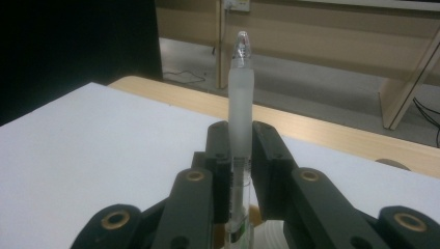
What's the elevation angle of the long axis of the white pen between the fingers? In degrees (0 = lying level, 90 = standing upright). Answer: 46 degrees
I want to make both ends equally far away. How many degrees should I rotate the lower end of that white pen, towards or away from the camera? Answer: turn it 6 degrees away from the camera
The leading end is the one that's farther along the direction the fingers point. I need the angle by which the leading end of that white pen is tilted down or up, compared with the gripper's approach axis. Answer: 65 degrees up
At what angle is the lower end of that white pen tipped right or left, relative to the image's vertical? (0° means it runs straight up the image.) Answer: 1 degree left
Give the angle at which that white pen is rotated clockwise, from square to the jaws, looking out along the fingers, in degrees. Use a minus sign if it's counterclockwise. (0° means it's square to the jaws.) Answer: 2
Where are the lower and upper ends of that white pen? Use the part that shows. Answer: (x=238, y=248) and (x=243, y=31)
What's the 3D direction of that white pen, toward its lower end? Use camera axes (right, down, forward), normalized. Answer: (-0.04, 0.99, -0.13)
